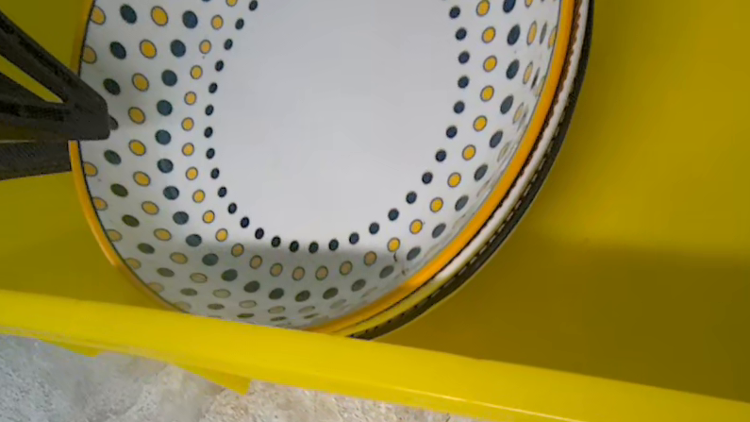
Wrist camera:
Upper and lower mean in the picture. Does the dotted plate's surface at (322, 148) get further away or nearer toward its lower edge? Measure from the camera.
nearer
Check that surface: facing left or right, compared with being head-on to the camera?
left
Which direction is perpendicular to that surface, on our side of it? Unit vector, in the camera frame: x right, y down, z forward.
x=-0.43, y=-0.49, z=-0.76
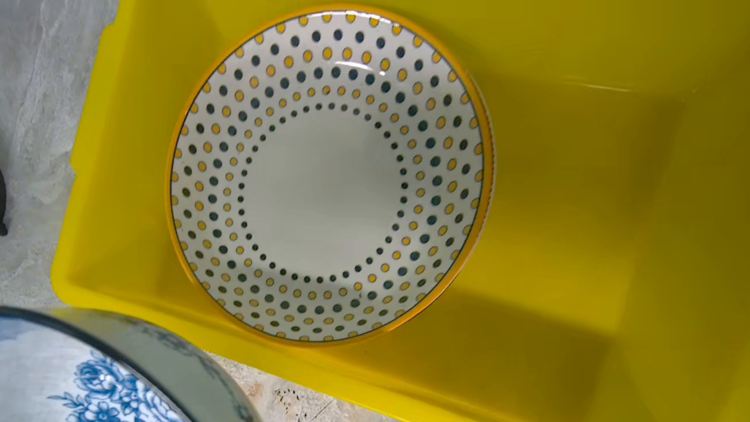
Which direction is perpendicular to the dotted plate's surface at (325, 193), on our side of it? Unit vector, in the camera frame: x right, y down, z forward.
x=0.04, y=-0.32, z=-0.95
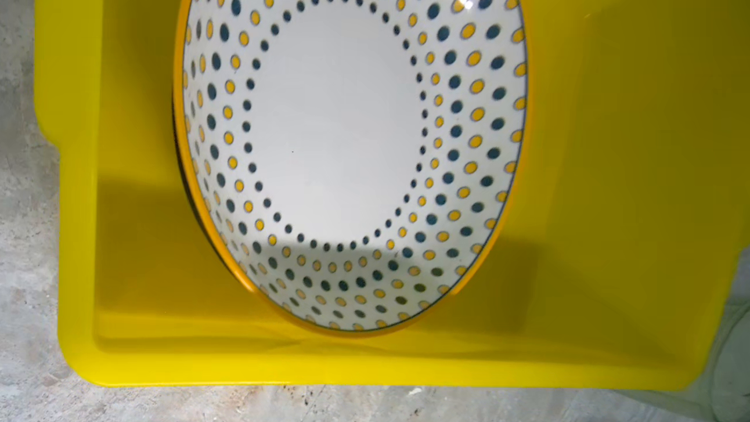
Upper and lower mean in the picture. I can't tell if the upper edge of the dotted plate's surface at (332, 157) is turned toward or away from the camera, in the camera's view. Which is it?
away
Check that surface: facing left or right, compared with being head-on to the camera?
right
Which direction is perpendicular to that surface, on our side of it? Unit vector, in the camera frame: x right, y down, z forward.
x=0.68, y=-0.09, z=-0.73
